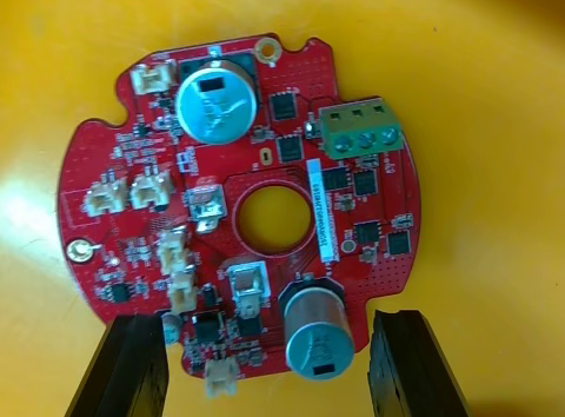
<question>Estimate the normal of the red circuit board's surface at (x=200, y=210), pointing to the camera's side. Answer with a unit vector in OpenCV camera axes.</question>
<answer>(0.03, 0.42, -0.91)</answer>
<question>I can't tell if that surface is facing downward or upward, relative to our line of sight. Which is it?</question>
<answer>downward</answer>
